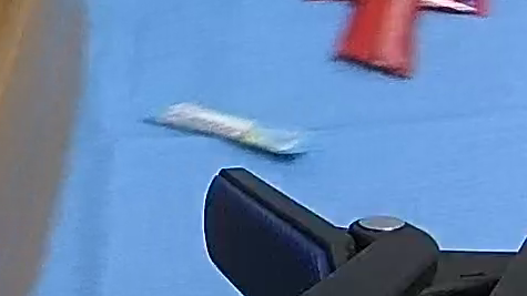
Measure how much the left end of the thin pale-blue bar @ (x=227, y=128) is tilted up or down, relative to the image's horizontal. Up by 16 deg
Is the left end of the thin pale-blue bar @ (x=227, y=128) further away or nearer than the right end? Further away
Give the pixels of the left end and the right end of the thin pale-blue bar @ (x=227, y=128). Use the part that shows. (x=149, y=106) and (x=305, y=150)
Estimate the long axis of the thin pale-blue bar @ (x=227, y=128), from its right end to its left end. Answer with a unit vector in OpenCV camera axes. x=-0.92, y=-0.27, z=0.29
